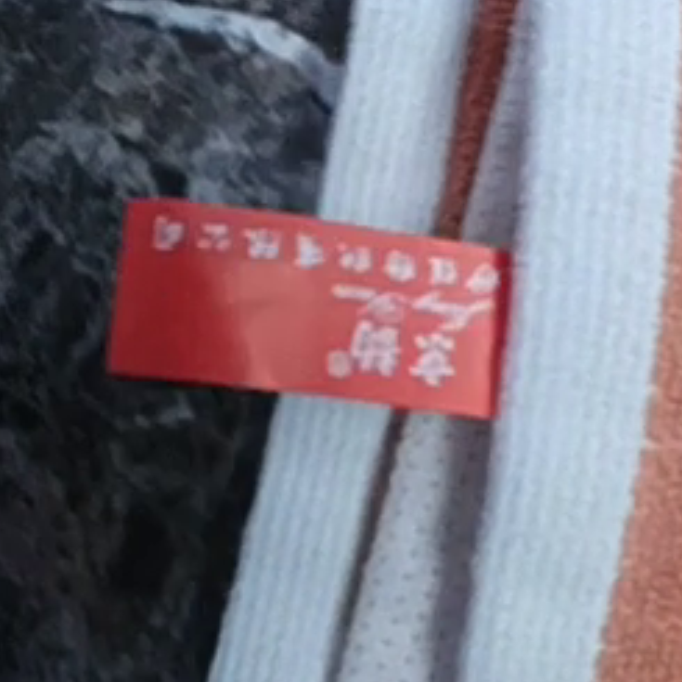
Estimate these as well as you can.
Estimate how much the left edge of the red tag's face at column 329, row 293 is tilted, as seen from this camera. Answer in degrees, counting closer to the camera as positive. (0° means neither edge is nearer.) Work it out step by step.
Normal (right, down, forward): (0.09, -0.02, -1.00)
Result: 5
